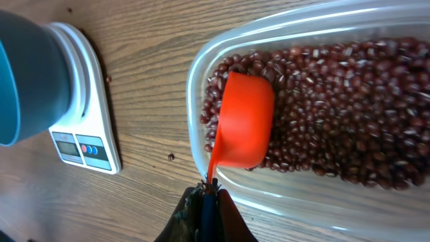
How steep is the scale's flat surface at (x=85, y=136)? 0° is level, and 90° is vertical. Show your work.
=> Normal (right, down, forward): [-0.46, 0.31, -0.83]
Up: [-0.48, 0.22, -0.85]
Result: 5 degrees
